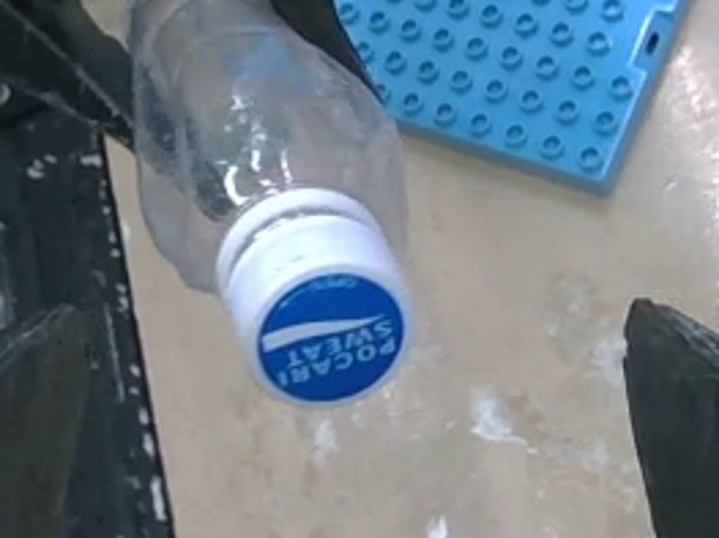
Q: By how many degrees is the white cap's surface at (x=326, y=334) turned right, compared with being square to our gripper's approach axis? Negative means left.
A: 14
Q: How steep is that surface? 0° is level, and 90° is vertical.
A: 52°
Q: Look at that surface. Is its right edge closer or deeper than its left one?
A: deeper
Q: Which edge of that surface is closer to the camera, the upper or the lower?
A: upper
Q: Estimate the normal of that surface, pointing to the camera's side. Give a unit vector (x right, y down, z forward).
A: x=0.21, y=0.42, z=-0.88
